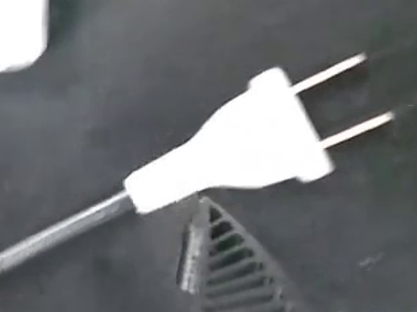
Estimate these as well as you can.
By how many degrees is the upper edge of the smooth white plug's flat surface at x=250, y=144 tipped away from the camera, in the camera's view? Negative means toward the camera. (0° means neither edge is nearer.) -12
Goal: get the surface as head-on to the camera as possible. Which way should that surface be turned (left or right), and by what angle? turn it 6 degrees right
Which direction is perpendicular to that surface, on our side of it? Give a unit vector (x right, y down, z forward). (-0.16, 0.23, -0.96)
